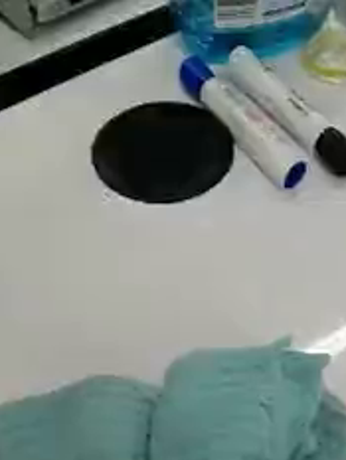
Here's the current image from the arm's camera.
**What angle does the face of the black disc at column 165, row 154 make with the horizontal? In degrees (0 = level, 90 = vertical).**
1°

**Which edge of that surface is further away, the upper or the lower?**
upper

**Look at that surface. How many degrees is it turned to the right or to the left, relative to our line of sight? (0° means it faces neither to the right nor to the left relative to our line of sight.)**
2° left

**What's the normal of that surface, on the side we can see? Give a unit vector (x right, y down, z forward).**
(-0.01, -0.72, -0.69)

